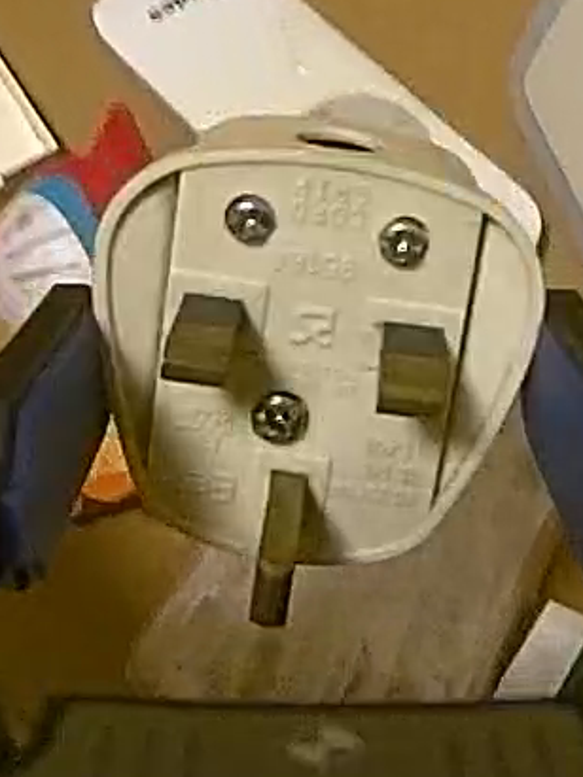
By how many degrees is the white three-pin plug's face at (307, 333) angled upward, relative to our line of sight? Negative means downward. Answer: -7
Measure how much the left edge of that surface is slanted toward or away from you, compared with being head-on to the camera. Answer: away by 4 degrees
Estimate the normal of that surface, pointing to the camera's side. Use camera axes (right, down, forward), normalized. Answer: [-0.08, 0.16, -0.98]
